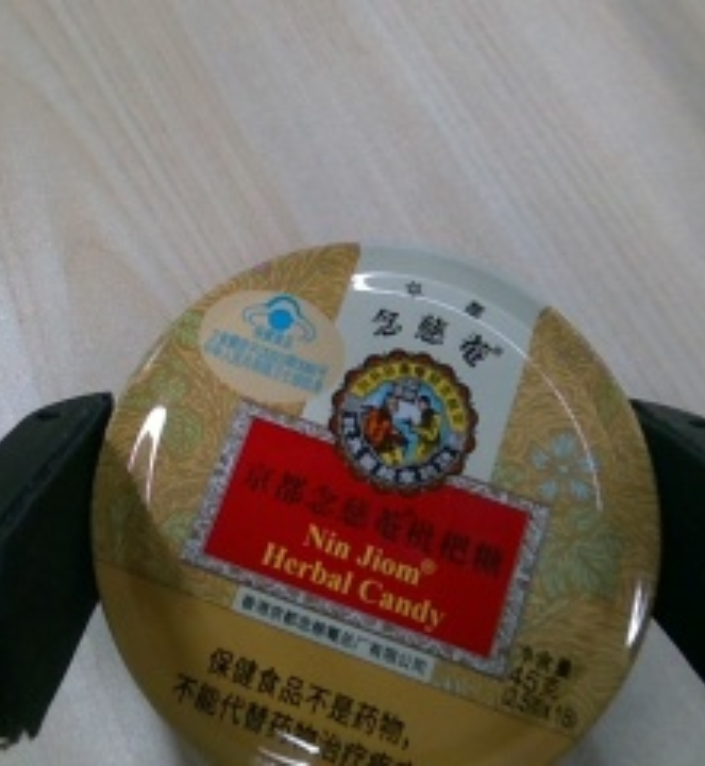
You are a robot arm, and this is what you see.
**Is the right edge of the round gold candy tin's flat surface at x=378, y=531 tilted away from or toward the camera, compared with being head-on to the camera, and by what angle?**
away from the camera by 6°

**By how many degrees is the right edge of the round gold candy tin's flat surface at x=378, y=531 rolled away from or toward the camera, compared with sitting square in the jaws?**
toward the camera by 1°

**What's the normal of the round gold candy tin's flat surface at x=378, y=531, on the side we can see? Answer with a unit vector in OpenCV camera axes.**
x=0.07, y=-0.21, z=-0.98

